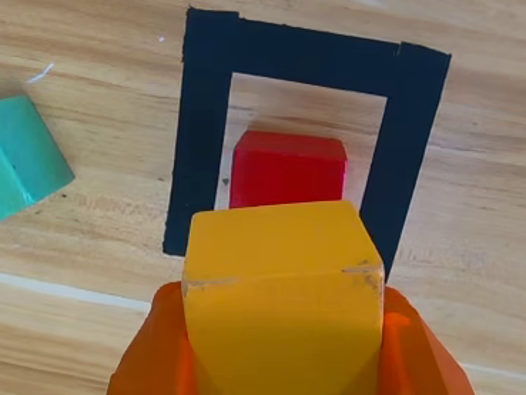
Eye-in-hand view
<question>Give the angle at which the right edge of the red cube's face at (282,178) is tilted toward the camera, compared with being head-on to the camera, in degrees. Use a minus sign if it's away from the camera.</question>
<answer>4</answer>
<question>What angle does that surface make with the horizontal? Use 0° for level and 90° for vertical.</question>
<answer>1 degree</answer>
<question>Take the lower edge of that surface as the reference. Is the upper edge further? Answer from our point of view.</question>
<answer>no</answer>
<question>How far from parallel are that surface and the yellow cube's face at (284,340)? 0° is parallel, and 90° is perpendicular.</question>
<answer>9 degrees</answer>
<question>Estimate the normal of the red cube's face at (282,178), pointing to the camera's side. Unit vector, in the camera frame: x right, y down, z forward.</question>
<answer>x=-0.10, y=0.27, z=-0.96</answer>
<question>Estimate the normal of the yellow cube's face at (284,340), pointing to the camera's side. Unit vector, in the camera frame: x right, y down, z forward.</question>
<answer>x=0.05, y=0.31, z=-0.95</answer>
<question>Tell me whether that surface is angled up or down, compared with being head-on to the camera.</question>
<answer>down</answer>
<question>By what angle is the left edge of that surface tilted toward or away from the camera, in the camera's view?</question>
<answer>6 degrees toward</answer>
